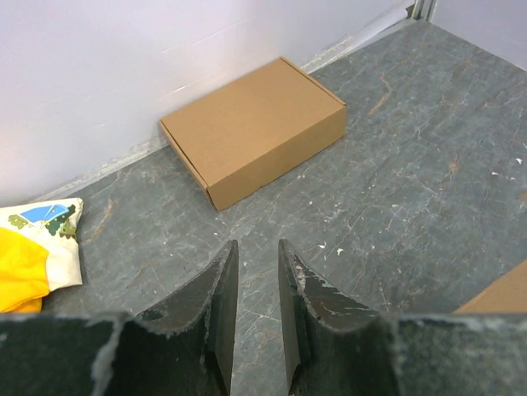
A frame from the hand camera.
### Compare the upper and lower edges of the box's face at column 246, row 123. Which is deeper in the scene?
upper

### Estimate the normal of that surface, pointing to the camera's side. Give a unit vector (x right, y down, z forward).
x=-0.12, y=-0.55, z=-0.82

